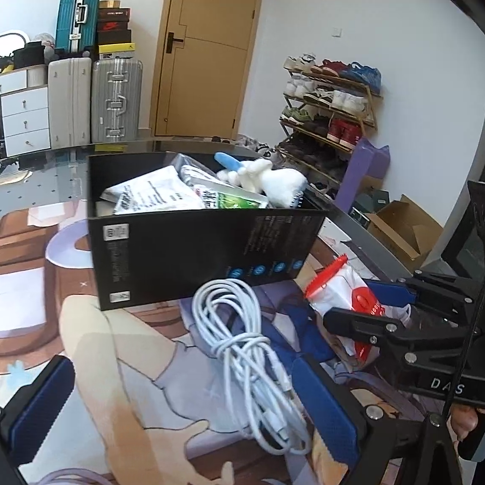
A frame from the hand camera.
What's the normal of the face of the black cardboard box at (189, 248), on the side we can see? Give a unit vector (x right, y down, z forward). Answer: (0.47, 0.58, -0.66)
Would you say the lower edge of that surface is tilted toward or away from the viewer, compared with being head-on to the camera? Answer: Away
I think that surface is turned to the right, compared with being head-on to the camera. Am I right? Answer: Yes
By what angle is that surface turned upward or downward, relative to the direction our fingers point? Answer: 30° down
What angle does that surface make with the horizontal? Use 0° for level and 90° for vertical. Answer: 90°
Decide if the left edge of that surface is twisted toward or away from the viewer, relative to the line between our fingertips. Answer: Toward
